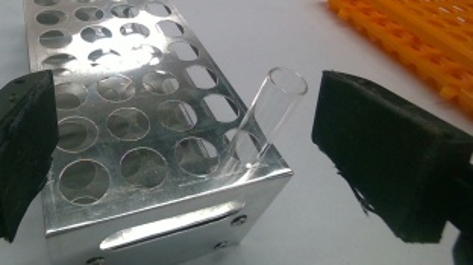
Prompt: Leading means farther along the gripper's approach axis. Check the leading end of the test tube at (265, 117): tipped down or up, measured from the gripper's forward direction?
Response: Down.

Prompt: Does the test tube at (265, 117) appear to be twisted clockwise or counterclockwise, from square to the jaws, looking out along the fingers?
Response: Clockwise.

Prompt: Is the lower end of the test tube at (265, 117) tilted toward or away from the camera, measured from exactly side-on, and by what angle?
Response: Away by 42°.

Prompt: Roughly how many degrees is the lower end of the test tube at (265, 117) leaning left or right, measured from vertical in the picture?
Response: Left by 30°.

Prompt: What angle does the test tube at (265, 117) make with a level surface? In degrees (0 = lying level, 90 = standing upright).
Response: 88°.

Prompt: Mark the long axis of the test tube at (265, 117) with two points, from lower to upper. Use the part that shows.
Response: (238, 163) and (292, 70)

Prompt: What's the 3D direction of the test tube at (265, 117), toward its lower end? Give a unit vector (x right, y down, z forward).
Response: [-0.32, 0.62, 0.71]

